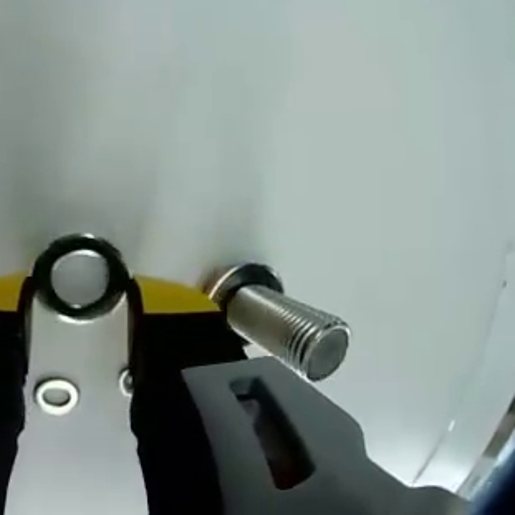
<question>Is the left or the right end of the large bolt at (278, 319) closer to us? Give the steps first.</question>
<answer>Ends: left (217, 270); right (338, 366)
Axis, right to left (right, down, forward): x=-0.48, y=-0.28, z=0.83
Result: The right end</answer>
